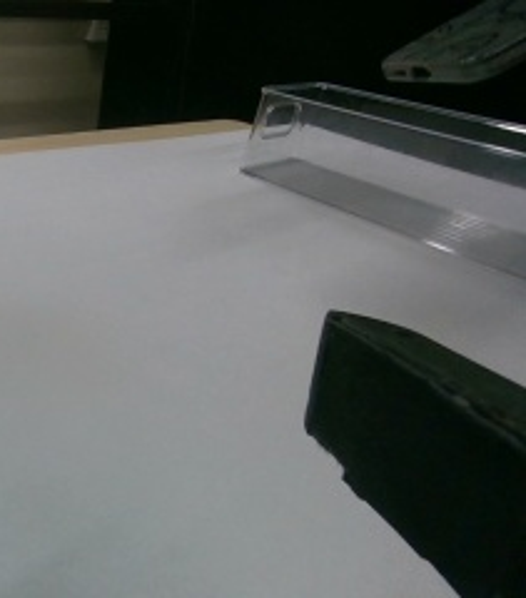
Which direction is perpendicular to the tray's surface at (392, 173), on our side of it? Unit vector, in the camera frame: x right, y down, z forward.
[-0.54, 0.30, -0.79]

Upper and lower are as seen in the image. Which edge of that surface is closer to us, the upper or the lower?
Upper

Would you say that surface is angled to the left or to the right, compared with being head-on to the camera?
Left

